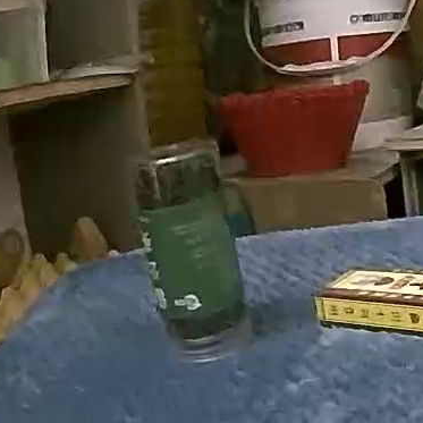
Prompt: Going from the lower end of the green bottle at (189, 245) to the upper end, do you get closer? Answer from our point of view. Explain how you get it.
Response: Ends: upper (169, 145); lower (212, 344)
Axis, lower to upper (right, down, forward): x=-0.20, y=-0.95, z=-0.23
Result: Yes.

